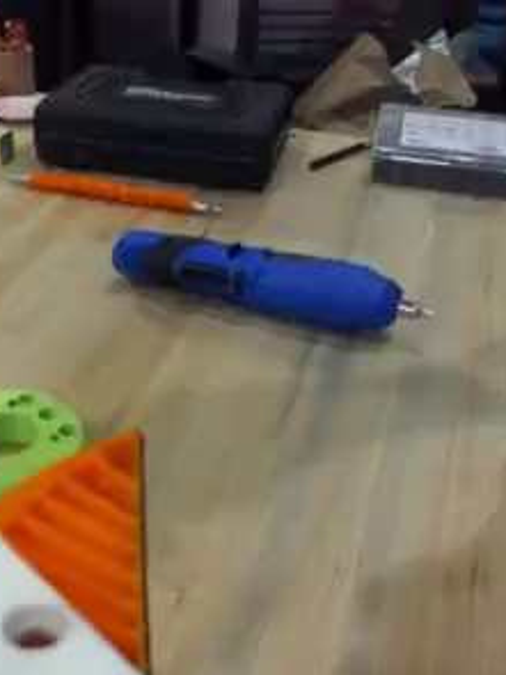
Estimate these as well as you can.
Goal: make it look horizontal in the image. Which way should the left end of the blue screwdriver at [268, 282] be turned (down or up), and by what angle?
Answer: turn it 12° down
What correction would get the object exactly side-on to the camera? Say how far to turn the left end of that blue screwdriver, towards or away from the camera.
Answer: turn it 15° towards the camera
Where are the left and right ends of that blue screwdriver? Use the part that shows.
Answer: [113, 250] and [431, 316]
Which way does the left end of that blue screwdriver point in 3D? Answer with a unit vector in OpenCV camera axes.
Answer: [-0.94, -0.23, 0.25]
